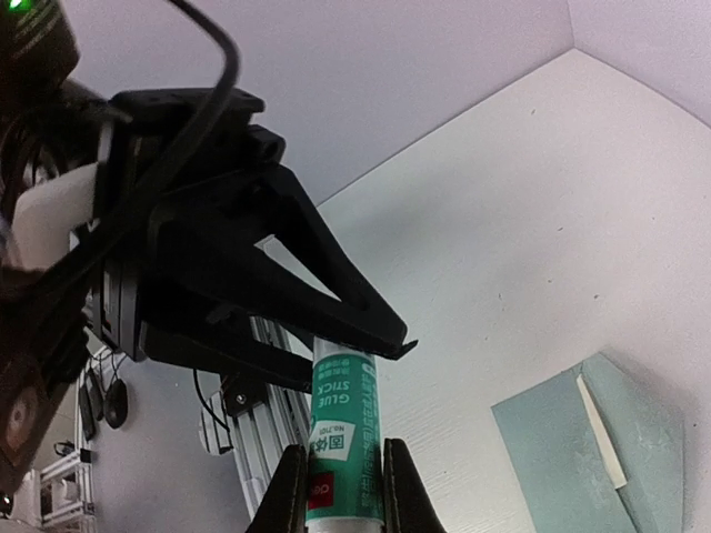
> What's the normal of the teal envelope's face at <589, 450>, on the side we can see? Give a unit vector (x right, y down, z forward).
(-0.44, -0.50, -0.75)
